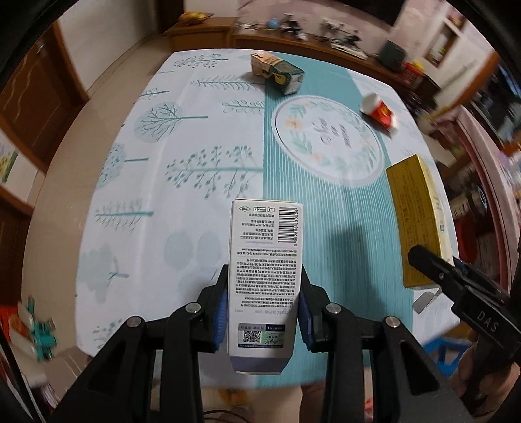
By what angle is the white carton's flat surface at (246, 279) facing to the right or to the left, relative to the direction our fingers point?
To the left by 4 degrees.
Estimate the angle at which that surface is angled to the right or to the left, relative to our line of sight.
To the left by 7 degrees.
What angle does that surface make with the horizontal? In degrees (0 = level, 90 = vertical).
16 degrees.
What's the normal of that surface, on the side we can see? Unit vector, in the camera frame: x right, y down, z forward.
[-0.05, -0.14, -0.99]
